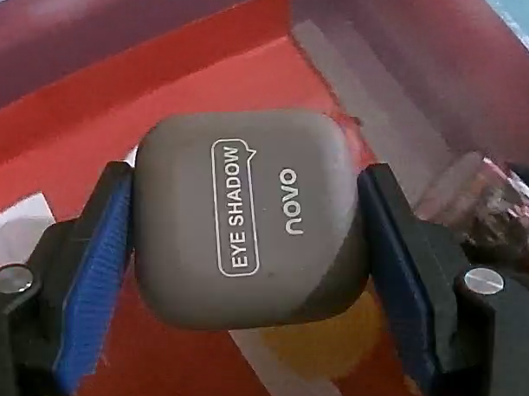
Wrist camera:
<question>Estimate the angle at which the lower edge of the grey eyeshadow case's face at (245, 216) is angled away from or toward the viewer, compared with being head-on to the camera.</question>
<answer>19° toward</answer>
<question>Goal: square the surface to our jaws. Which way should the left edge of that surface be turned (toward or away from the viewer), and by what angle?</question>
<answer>Turn it 2° away from the viewer</answer>
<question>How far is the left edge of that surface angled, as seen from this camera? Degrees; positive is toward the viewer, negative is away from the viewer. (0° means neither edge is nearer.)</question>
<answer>3</answer>
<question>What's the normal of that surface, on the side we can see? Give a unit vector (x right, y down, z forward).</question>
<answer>x=0.07, y=-0.36, z=-0.93</answer>
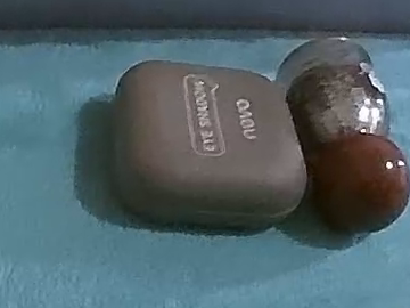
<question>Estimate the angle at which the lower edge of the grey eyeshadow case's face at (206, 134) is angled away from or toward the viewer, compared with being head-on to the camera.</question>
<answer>46° toward</answer>
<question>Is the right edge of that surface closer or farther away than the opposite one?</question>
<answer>Farther away</answer>
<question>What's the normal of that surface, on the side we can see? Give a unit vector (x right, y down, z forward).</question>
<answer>x=0.26, y=-0.68, z=-0.69</answer>
